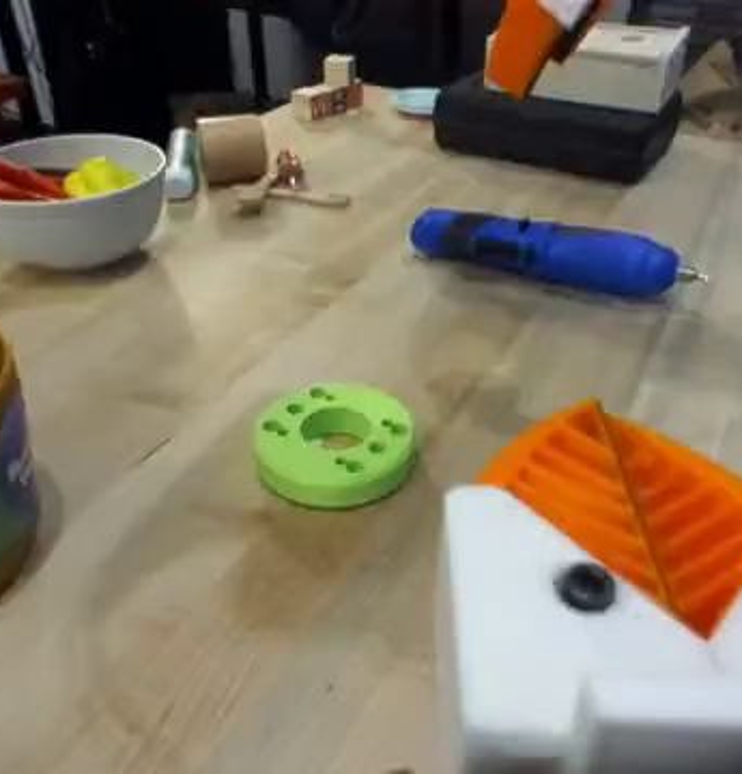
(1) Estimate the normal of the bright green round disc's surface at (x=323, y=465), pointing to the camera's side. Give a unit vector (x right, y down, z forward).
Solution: x=-0.01, y=-0.81, z=-0.59
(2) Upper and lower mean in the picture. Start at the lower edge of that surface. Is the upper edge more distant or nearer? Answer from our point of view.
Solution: More distant.
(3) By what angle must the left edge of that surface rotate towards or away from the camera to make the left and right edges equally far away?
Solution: Turn it 5° towards the camera.
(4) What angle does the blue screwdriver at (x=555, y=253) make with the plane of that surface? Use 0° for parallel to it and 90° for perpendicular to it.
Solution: 1°.
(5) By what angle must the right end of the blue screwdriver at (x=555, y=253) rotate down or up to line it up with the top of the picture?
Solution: Turn it 11° up.
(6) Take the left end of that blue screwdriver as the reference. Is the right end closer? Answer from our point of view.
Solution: Yes.
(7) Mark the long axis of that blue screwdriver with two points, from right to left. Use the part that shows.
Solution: (x=706, y=282) and (x=412, y=226)
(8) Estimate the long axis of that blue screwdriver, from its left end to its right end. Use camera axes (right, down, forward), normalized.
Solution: x=0.89, y=0.24, z=-0.38
